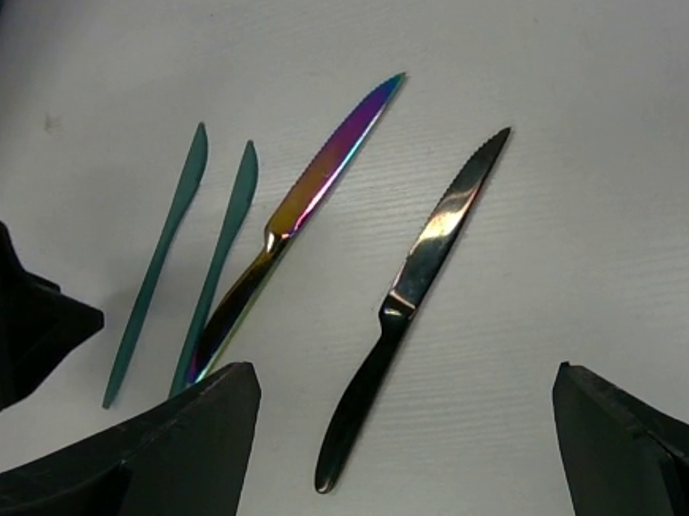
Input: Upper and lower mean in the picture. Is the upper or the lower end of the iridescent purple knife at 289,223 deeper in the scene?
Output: The lower end.
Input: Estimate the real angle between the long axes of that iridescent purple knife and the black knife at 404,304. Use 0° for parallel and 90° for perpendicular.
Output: 10°.
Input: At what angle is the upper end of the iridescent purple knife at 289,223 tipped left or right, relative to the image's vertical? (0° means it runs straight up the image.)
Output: Right by 34°.
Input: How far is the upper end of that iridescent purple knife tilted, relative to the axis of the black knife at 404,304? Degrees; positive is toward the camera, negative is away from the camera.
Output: 5
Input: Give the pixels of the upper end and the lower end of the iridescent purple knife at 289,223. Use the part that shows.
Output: 394,67 and 184,380
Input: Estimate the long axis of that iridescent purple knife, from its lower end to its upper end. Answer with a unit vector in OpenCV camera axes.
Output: [0.56, -0.81, -0.16]
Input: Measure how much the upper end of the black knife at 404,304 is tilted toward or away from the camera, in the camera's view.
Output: Toward the camera by 7°.
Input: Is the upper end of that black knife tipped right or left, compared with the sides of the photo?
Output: Right.
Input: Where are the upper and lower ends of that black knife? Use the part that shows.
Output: 495,122 and 312,488
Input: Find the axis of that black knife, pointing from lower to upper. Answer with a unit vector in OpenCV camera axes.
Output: [0.44, -0.90, -0.09]
